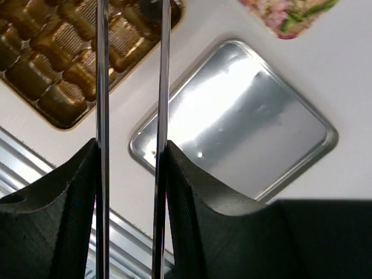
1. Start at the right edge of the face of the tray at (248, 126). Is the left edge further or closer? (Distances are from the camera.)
Closer
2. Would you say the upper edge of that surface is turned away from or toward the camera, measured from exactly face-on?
Toward
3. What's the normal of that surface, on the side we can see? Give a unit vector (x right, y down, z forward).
[0.08, 0.43, -0.90]
